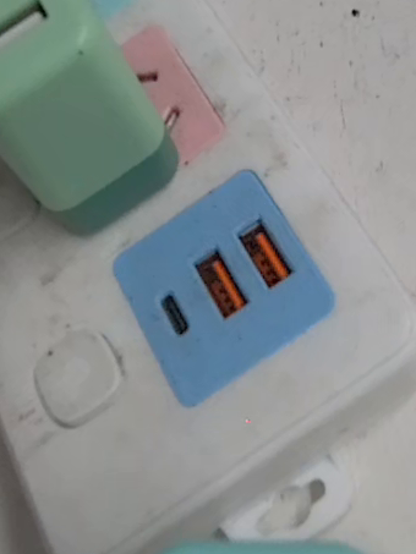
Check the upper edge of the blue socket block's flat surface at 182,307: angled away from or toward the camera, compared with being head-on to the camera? Away from the camera.
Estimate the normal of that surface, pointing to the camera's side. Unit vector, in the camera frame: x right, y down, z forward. [-0.24, -0.34, -0.91]
